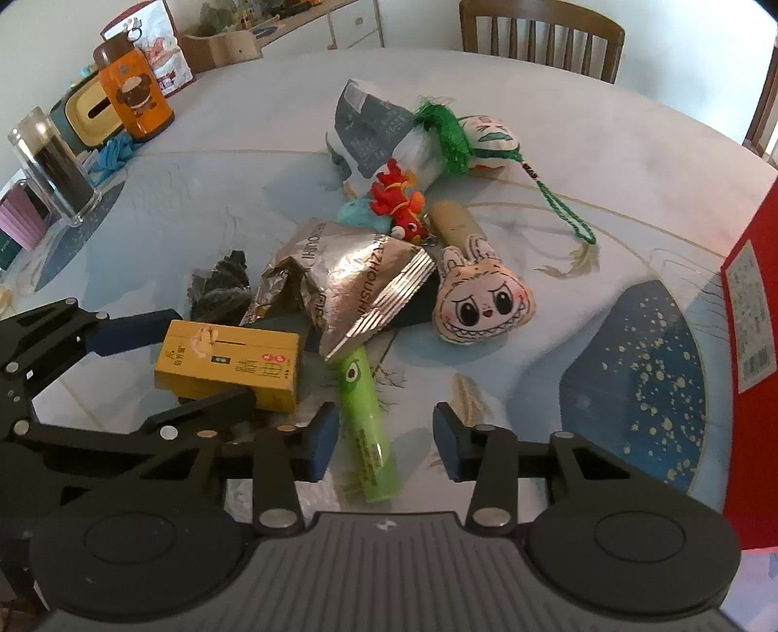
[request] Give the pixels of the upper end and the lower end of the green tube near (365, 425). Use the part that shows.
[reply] (347, 349) and (384, 500)
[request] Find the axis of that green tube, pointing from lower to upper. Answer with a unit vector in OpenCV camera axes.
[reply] [-0.24, -0.87, 0.43]
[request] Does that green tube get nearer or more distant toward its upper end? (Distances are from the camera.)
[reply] more distant
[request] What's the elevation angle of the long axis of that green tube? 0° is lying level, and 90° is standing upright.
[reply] 6°
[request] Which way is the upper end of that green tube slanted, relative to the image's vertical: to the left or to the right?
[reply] left
